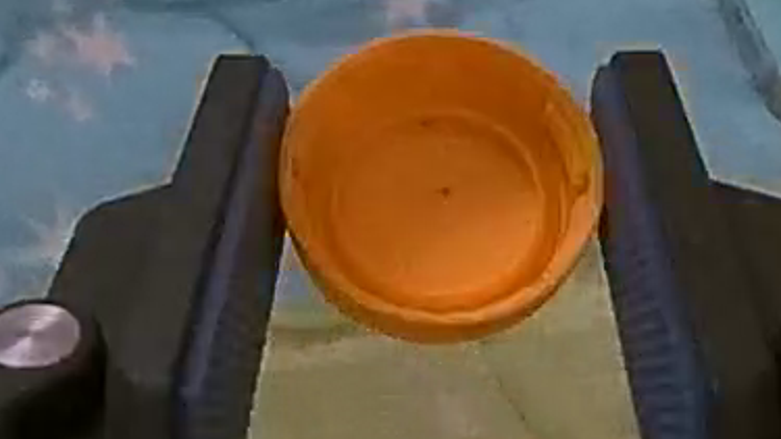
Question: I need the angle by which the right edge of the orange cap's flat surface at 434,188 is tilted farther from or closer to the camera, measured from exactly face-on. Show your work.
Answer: Normal (right, down, forward): (0.04, -0.10, -0.99)
Result: farther from the camera by 4°

